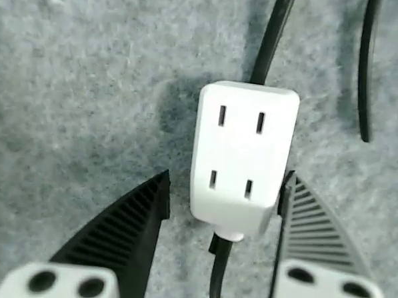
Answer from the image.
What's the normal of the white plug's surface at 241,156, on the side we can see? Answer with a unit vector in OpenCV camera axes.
[-0.29, 0.32, -0.90]
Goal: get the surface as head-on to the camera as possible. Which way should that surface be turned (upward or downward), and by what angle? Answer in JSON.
{"turn": "up", "degrees": 21}
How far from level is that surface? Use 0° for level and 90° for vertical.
17°
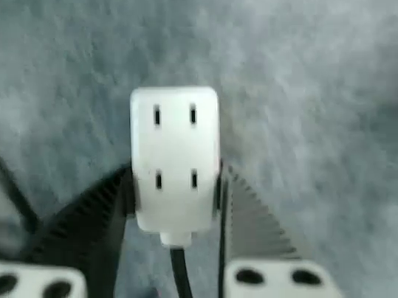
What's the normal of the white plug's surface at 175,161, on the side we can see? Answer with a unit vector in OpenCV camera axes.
[0.07, 0.27, -0.96]
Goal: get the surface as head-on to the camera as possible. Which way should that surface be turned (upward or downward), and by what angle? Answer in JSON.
{"turn": "up", "degrees": 17}
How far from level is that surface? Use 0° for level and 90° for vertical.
8°
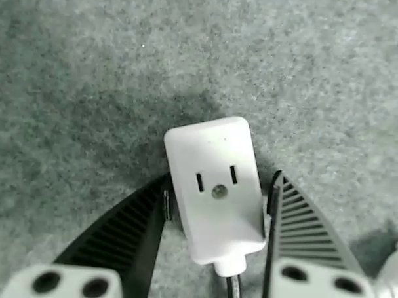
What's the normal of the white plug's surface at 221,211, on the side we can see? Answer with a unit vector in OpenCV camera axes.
[0.12, 0.14, -0.98]
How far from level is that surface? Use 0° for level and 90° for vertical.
5°
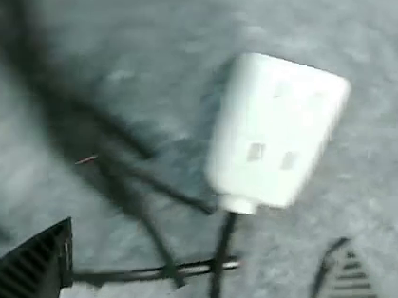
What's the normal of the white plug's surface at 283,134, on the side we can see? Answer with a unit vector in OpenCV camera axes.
[0.12, 0.35, -0.93]
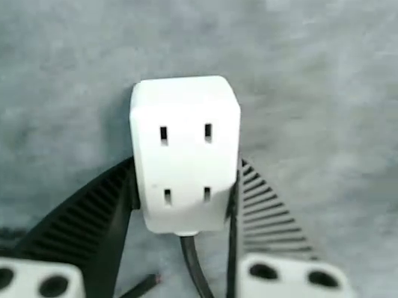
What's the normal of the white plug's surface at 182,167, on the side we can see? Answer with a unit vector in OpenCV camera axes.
[0.09, 0.59, -0.80]
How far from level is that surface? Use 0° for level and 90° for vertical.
4°
